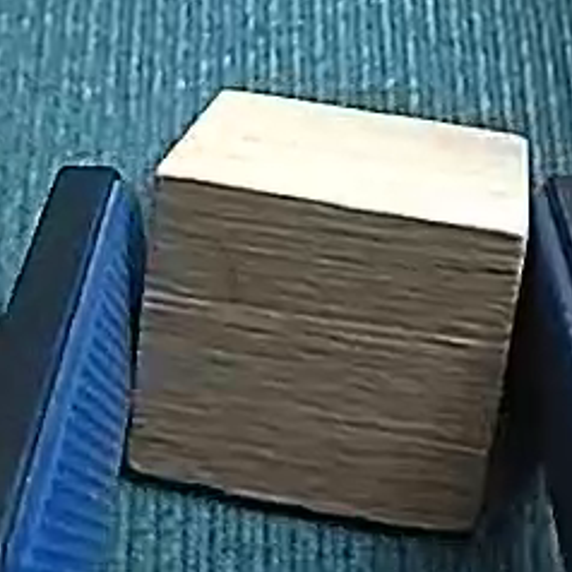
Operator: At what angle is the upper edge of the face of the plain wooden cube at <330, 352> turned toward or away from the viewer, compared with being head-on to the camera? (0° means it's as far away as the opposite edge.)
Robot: toward the viewer by 24 deg
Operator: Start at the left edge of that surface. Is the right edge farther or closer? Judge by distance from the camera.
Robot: closer
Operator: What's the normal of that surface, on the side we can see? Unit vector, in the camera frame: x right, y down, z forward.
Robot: [-0.18, 0.36, -0.92]
